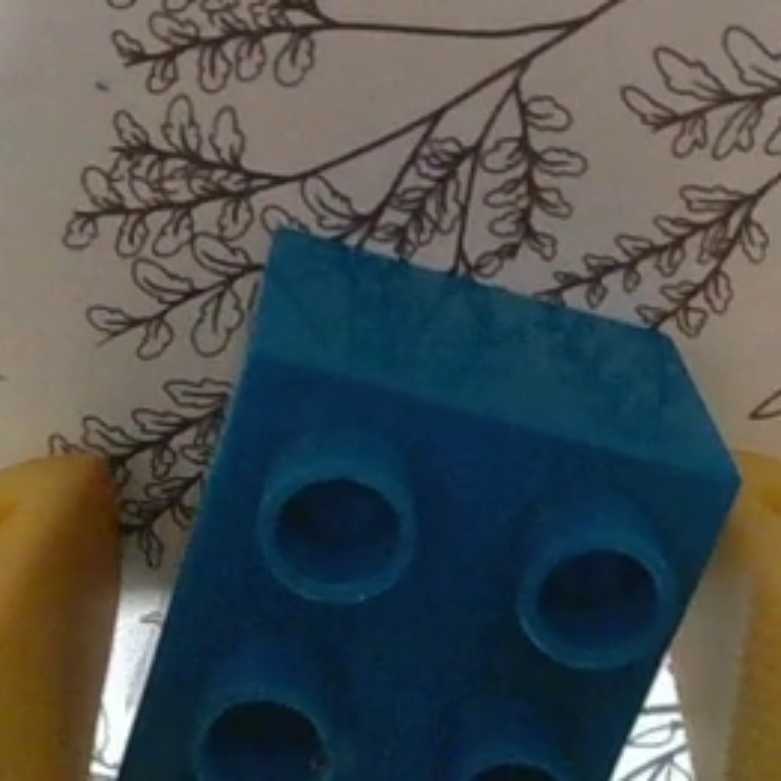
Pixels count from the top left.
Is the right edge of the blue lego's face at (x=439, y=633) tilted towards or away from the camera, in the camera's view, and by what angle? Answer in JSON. {"direction": "none", "degrees": 0}
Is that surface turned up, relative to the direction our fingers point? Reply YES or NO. YES
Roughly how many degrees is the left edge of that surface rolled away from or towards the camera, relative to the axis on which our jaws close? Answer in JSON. {"direction": "away", "degrees": 3}
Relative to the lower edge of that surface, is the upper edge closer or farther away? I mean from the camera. closer
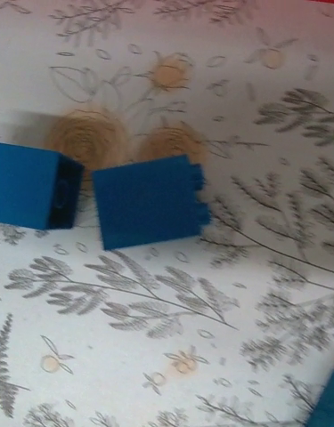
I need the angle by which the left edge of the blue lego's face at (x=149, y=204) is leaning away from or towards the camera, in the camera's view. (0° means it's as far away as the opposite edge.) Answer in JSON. {"direction": "away", "degrees": 7}
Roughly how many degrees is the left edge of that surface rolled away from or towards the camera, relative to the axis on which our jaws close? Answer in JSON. {"direction": "away", "degrees": 5}
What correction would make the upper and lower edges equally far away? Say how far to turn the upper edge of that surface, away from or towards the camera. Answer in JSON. {"turn": "towards", "degrees": 4}
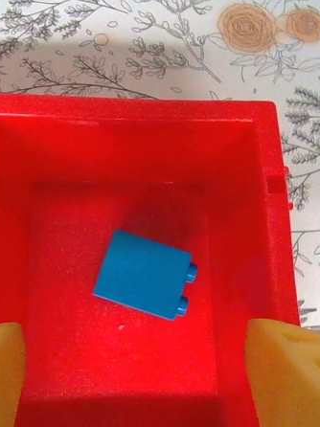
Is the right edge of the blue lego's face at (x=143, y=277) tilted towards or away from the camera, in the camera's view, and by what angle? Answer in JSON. {"direction": "away", "degrees": 4}
